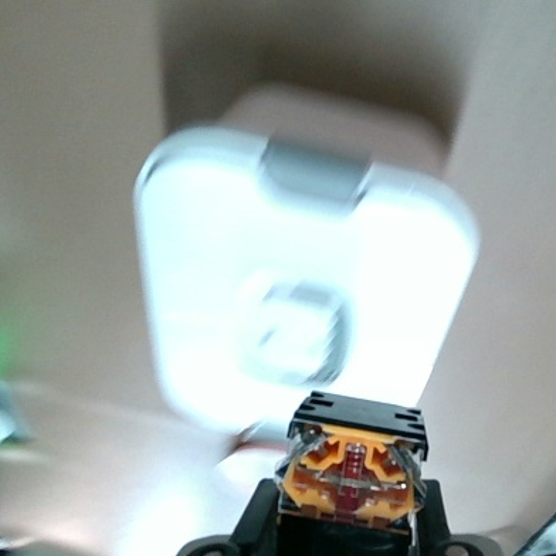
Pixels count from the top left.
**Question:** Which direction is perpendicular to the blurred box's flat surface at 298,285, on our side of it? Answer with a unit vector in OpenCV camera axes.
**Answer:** x=-0.23, y=0.66, z=-0.72

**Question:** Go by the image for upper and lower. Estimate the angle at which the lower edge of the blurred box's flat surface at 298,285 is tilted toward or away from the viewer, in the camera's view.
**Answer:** 43° away

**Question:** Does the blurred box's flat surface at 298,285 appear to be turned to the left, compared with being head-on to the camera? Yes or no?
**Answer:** Yes

